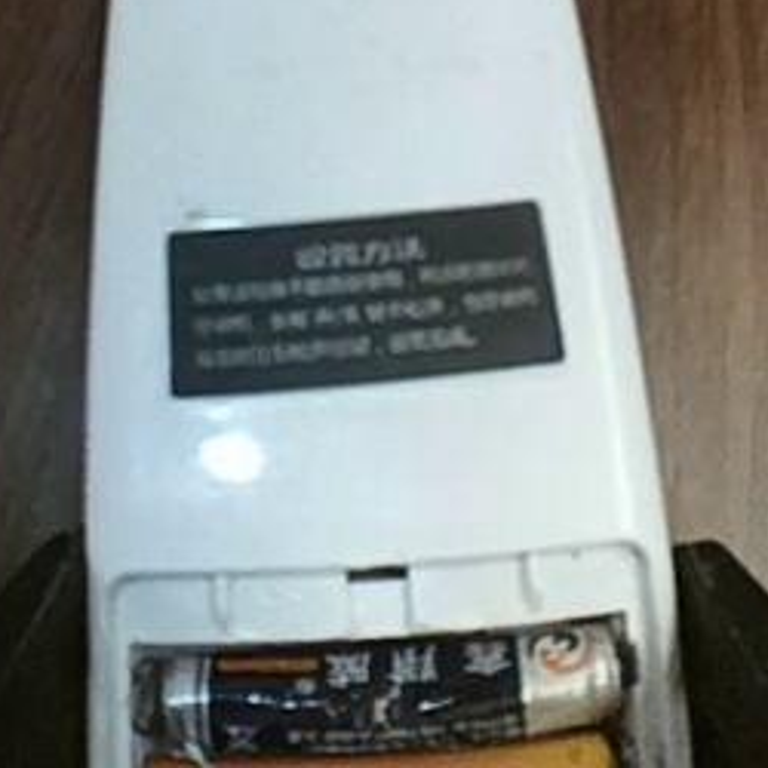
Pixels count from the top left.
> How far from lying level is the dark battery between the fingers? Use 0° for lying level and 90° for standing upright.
1 degree
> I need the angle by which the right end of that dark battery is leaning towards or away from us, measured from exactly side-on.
Towards by 3 degrees
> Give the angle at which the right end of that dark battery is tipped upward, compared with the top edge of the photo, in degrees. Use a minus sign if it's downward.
3
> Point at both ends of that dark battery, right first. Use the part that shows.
(x=632, y=672) and (x=136, y=694)
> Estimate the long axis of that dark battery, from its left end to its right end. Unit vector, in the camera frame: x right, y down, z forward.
[1.00, -0.06, -0.04]
